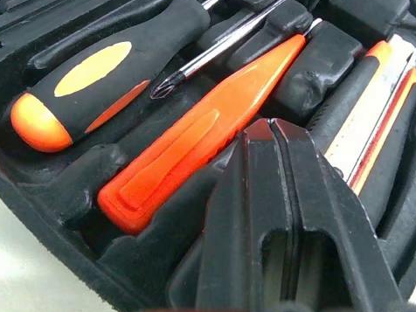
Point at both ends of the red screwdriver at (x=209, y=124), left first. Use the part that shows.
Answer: (x=109, y=219) and (x=303, y=34)
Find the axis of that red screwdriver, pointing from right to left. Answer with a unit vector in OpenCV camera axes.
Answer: x=-0.65, y=0.67, z=-0.36
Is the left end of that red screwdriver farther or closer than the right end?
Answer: Closer.
